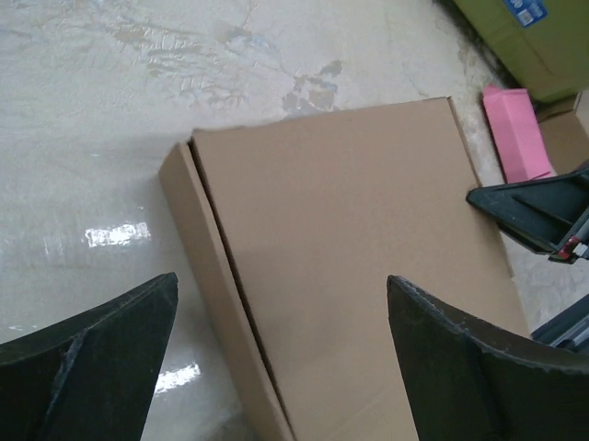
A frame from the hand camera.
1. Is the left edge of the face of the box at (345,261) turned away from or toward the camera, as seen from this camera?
toward
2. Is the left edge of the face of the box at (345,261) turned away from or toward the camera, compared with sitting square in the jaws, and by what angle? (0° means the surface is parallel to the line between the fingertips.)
toward by 31 degrees
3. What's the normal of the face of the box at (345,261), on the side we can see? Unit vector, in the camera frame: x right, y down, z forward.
(0.52, -0.19, -0.83)
